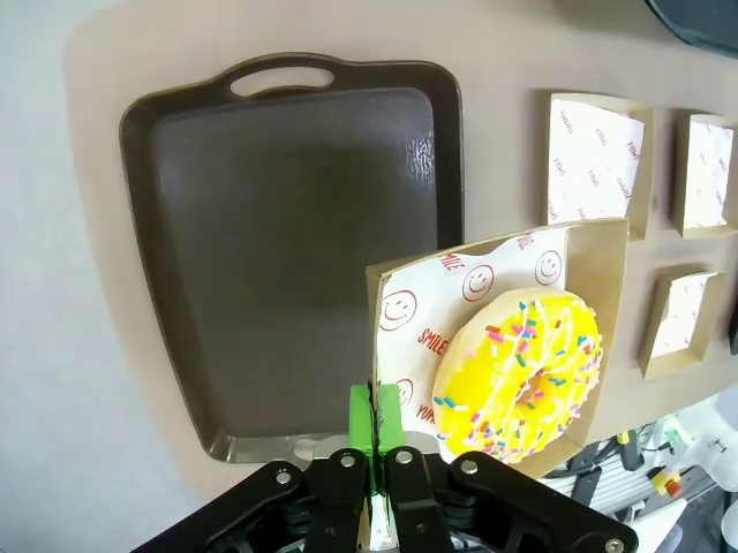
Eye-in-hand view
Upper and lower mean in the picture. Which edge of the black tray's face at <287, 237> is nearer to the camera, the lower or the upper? the upper edge
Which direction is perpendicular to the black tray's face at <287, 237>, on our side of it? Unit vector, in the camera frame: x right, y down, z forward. x=0.10, y=0.35, z=-0.93
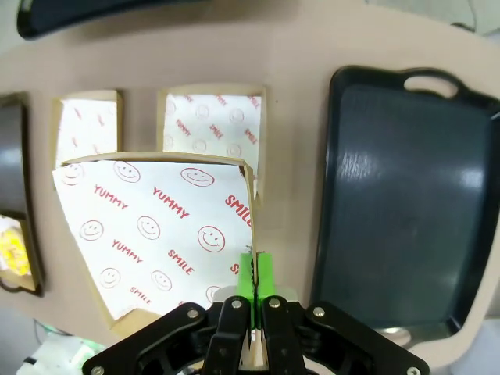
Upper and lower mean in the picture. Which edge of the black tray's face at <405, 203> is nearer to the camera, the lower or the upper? the upper edge
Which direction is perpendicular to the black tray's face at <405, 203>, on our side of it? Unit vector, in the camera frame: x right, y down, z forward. x=-0.09, y=0.19, z=-0.98
